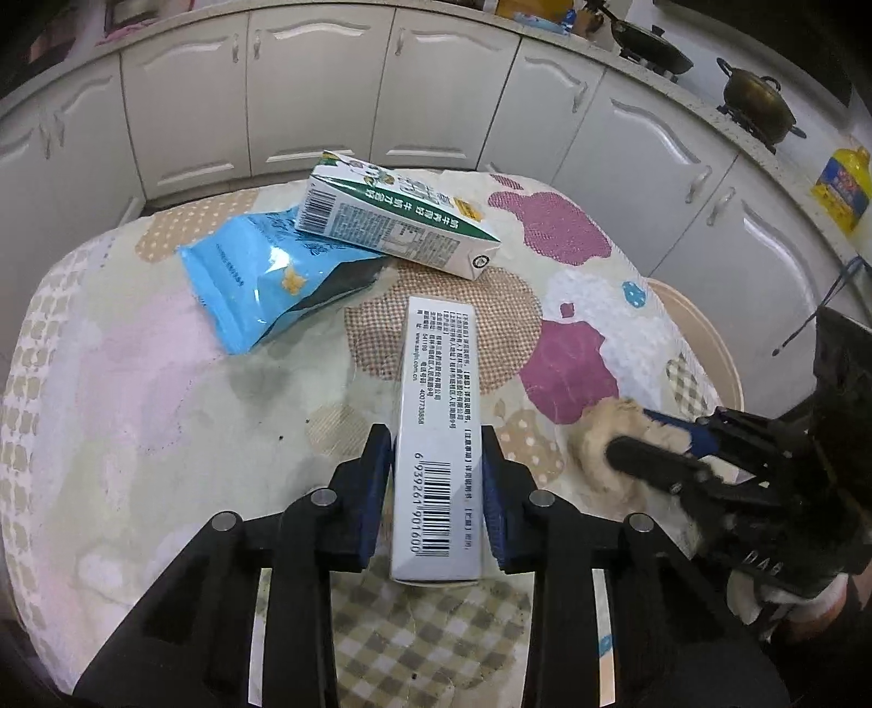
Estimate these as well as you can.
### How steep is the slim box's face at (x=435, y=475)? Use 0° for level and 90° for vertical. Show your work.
Normal (right, down, forward): [0.17, -0.56, -0.81]
Up: [0.21, -0.53, -0.82]
Result: 3 degrees

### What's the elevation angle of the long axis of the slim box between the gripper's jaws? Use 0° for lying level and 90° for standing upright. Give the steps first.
Ends: lower (x=436, y=583); upper (x=442, y=296)
Axis, upper to lower (right, down, forward): [-0.02, 0.82, -0.57]
Up: [0.21, -0.53, -0.82]
Result: 1 degree

